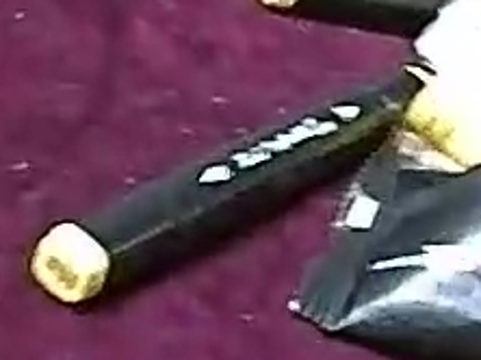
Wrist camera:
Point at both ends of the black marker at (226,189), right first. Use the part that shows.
(413,96) and (40,289)
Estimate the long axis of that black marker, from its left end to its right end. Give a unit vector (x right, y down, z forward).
[0.59, -0.32, 0.74]
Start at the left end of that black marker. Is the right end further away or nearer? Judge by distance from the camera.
further away
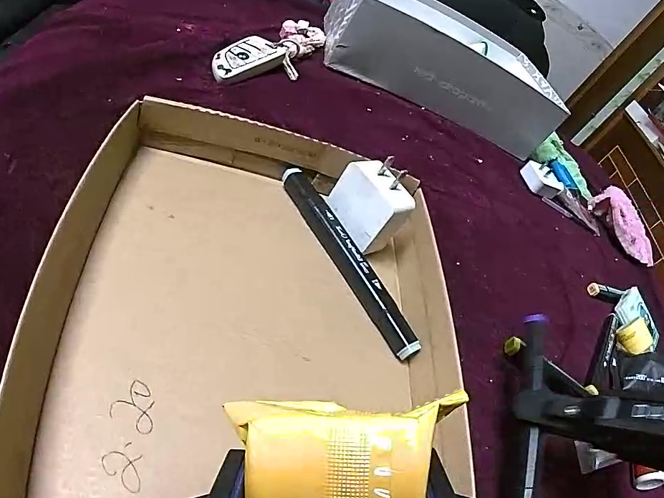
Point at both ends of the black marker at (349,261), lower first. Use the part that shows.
(412,358) and (284,166)
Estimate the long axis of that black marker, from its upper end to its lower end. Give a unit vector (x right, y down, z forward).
[0.51, 0.78, -0.36]
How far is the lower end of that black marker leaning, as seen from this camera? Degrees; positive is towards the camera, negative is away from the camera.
20
